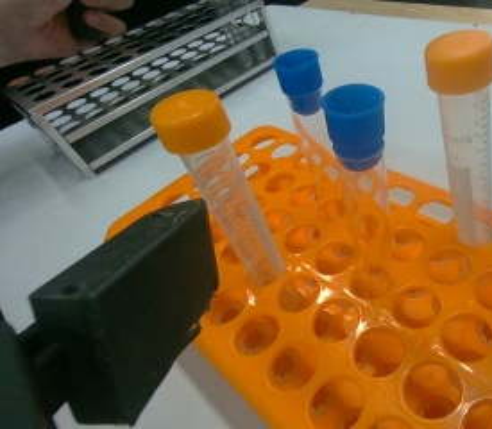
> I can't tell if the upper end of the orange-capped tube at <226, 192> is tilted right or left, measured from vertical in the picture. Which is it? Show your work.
Ends: upper <176, 94>; lower <272, 281>
Result: left
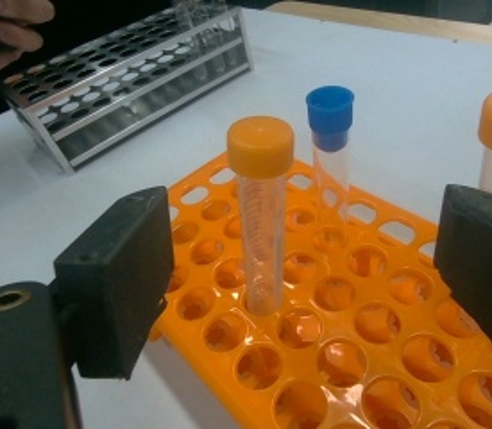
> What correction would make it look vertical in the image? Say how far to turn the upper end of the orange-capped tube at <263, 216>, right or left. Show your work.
Ends: upper <260, 116>; lower <266, 315>
Result: turn it right by 2 degrees
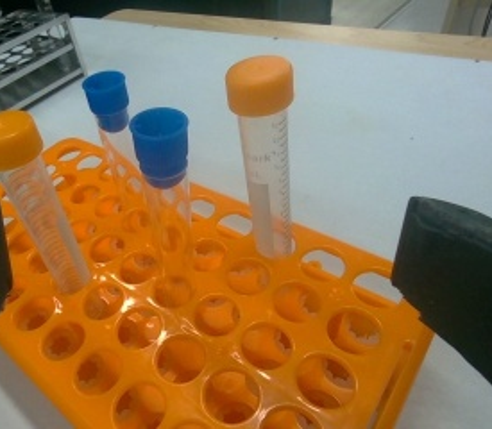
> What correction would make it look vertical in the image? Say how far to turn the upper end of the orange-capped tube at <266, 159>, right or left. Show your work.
Ends: upper <257, 56>; lower <274, 256>
Result: turn it right by 5 degrees
